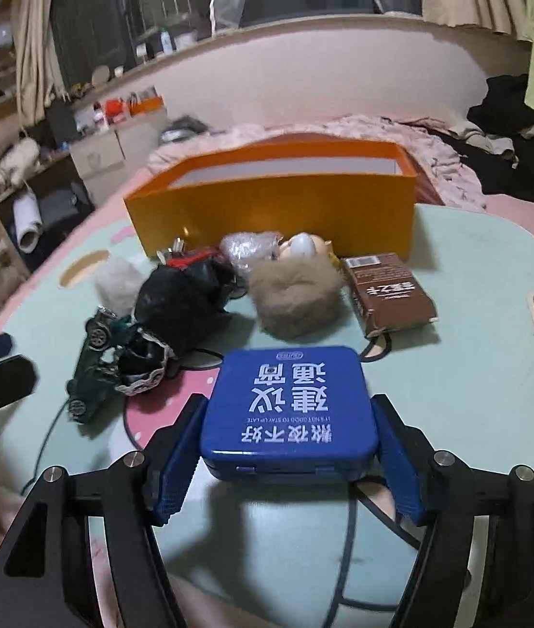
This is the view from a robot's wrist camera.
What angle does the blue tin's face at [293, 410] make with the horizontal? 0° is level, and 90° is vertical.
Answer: 9°
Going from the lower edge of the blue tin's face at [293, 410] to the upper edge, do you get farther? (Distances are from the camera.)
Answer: yep
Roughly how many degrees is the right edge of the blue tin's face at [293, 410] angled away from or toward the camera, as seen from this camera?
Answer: 4° toward
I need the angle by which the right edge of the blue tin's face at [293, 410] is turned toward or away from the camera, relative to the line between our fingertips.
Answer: 5° toward
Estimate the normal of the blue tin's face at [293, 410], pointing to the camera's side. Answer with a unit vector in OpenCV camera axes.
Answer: (-0.11, -0.82, -0.56)
